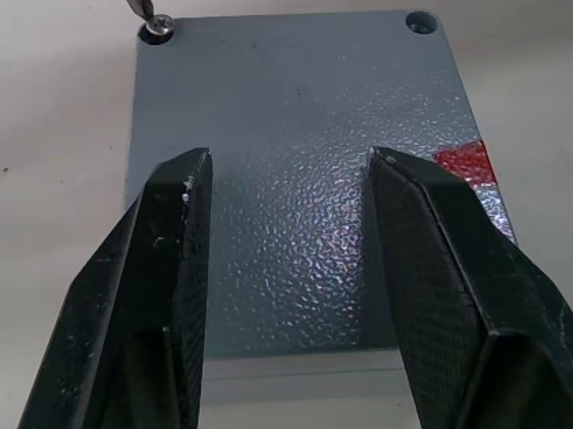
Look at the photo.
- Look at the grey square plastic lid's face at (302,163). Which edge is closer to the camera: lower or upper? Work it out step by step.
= Normal (right, down, forward): (0.08, -0.39, -0.92)
Result: lower
